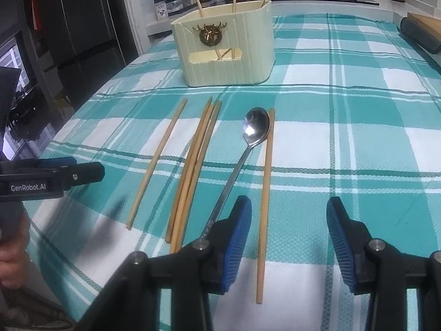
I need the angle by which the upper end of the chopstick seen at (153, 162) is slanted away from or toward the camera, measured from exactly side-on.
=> Away by 38 deg.
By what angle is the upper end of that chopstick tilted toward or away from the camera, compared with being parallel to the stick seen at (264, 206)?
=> Away by 1 deg.
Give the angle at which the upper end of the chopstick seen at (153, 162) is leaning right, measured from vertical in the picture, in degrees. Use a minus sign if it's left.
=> 24
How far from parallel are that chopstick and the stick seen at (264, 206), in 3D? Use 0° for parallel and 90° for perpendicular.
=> 2 deg.
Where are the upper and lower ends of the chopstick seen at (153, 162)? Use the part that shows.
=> (186, 98) and (127, 229)
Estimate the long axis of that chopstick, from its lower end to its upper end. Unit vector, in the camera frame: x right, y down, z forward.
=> x=0.17, y=-0.76, z=0.63
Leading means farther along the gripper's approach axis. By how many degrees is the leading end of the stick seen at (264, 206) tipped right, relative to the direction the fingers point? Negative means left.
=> 0
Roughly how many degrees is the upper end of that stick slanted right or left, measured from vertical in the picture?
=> Right by 4 deg.
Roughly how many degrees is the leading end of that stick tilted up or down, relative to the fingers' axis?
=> Up by 28 deg.
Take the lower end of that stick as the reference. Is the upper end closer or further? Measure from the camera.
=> Further.
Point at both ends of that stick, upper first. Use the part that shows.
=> (273, 107) and (259, 303)
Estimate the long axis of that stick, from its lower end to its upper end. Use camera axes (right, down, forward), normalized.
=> x=0.21, y=-0.75, z=0.63
